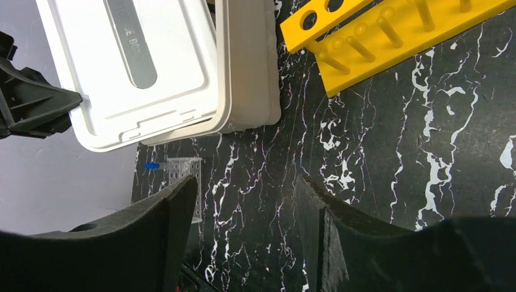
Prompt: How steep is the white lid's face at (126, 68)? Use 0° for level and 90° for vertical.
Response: 37°.

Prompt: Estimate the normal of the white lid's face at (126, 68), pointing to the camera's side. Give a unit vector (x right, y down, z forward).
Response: (-0.07, -0.05, -1.00)

